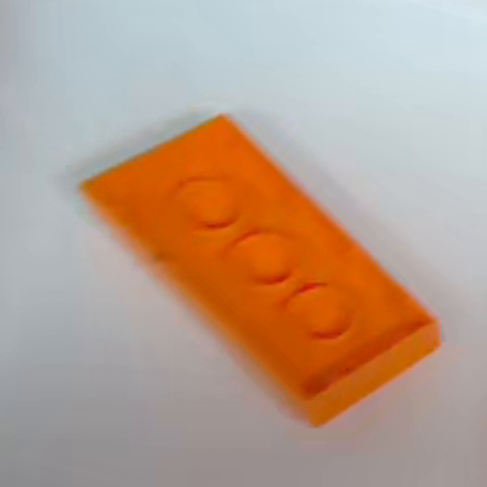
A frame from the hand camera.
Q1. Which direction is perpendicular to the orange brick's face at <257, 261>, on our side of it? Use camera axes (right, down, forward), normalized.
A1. [-0.16, -0.51, -0.85]

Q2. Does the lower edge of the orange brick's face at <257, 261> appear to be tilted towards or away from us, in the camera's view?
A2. towards

